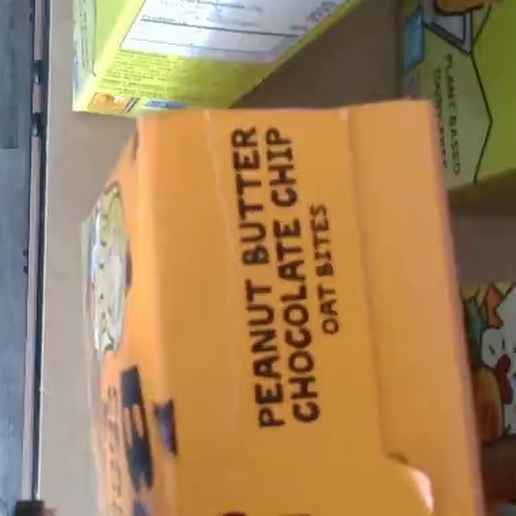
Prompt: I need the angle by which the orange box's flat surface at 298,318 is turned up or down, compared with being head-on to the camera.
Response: 1 deg up.

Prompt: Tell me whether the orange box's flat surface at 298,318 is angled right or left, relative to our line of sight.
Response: Right.

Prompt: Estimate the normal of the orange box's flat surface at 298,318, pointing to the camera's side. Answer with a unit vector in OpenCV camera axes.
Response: x=0.25, y=-0.08, z=-0.96

